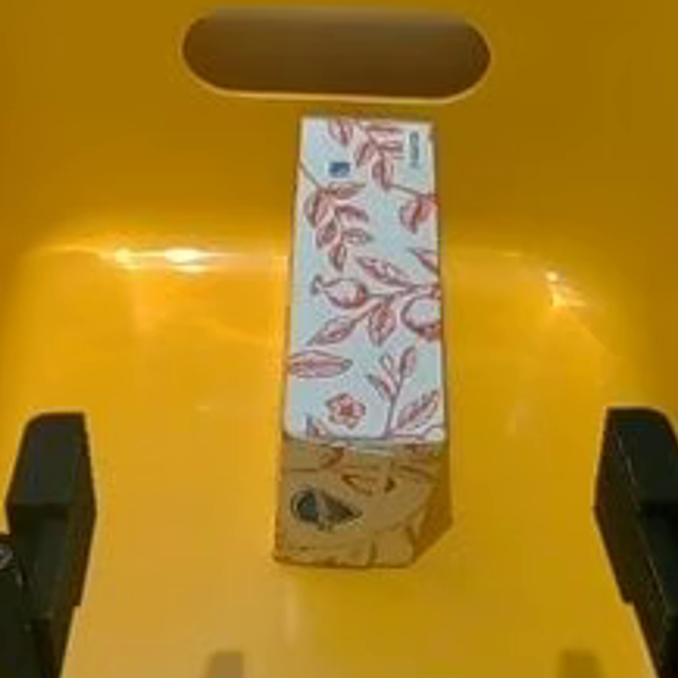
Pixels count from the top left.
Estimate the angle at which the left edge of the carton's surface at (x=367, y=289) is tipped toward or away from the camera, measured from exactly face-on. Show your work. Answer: Normal (right, down, forward): (0.04, -0.57, -0.82)
Result: toward by 4°
